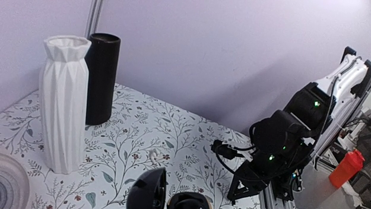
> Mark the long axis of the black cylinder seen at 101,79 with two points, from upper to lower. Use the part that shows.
106,33 and 99,125
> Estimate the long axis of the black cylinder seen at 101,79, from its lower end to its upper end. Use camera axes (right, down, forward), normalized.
(0.26, -0.86, -0.43)
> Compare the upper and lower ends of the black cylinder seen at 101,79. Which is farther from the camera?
The lower end.
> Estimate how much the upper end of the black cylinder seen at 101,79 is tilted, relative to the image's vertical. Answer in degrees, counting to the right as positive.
5
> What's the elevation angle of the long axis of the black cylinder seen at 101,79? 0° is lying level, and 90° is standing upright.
85°.
